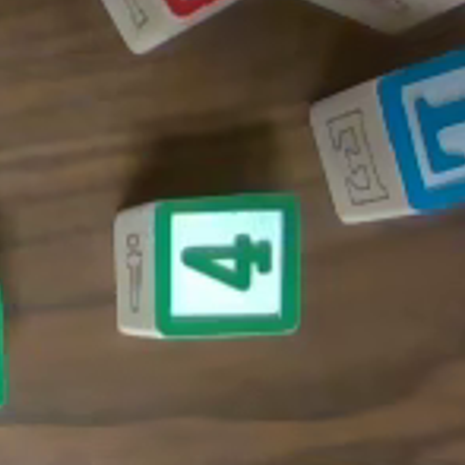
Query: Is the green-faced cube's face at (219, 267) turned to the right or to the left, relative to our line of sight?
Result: to the right
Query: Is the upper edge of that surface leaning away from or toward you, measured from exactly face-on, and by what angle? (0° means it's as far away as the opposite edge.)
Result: 1° away from me
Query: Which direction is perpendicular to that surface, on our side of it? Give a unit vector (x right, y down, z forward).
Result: (0.33, -0.04, -0.94)
